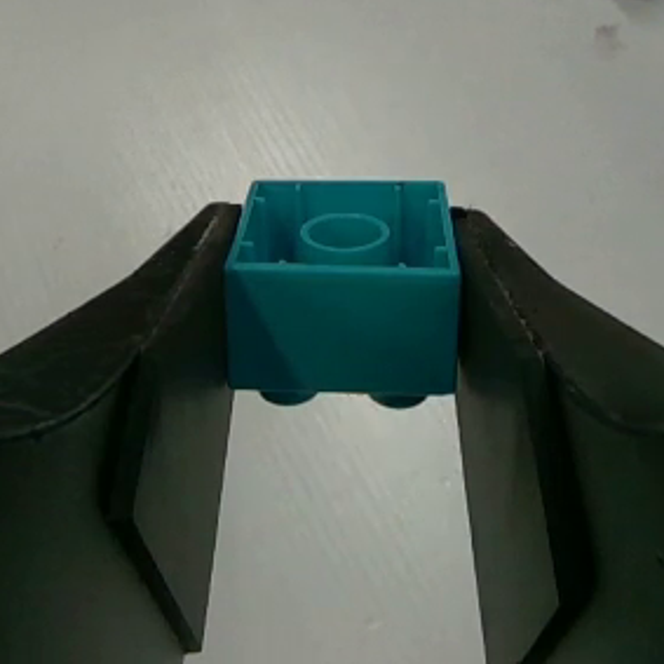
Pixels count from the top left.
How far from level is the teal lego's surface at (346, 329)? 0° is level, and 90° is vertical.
52°
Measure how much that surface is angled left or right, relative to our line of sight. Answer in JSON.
{"direction": "left", "degrees": 3}
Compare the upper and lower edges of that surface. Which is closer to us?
Upper
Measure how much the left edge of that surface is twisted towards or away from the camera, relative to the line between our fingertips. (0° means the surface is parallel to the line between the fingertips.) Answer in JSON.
{"direction": "away", "degrees": 2}
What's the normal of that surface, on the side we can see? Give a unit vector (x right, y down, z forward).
[-0.06, 0.51, -0.86]
